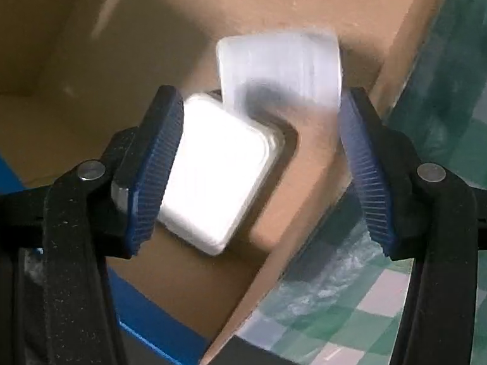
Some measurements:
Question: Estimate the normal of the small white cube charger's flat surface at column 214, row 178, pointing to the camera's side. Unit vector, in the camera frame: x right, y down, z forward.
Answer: [-0.28, 0.19, -0.94]

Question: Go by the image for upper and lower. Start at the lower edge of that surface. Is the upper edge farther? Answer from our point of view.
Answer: no

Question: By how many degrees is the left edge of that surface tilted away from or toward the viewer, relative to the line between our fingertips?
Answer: away from the viewer by 14°

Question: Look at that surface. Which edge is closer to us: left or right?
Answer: the right edge

